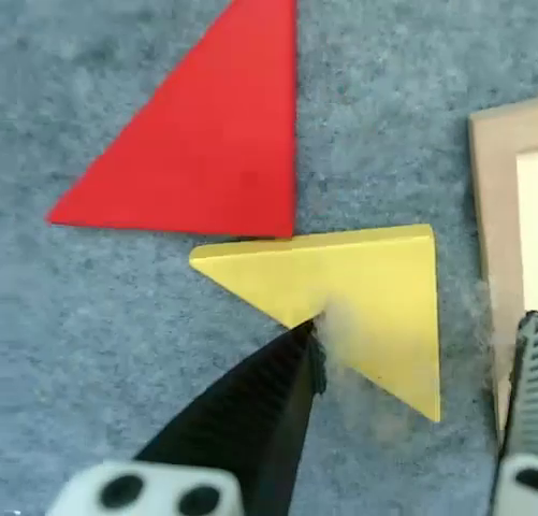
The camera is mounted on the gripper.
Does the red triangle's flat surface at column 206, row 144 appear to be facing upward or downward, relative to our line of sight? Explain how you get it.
Normal (right, down, forward): (-0.17, 0.46, -0.87)
Result: downward
